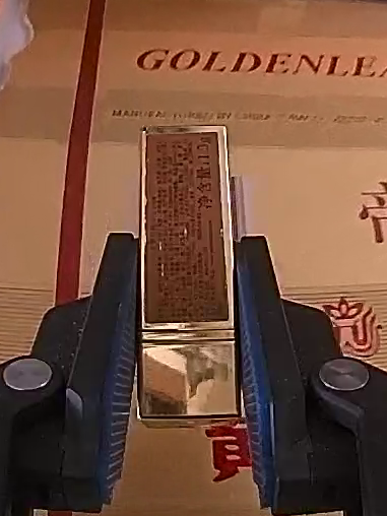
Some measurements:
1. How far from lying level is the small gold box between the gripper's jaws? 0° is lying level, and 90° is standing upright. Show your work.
Ends: lower (x=191, y=424); upper (x=183, y=127)
Axis, upper to lower (right, down, forward): x=0.03, y=0.95, z=-0.31
Up: x=0.06, y=-0.44, z=-0.90
Result: 8 deg
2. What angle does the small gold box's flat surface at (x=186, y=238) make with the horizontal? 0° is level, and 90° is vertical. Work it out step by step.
Normal (right, down, forward): x=0.11, y=-0.32, z=-0.94
Up: x=0.06, y=-0.44, z=-0.90
Result: 8 deg
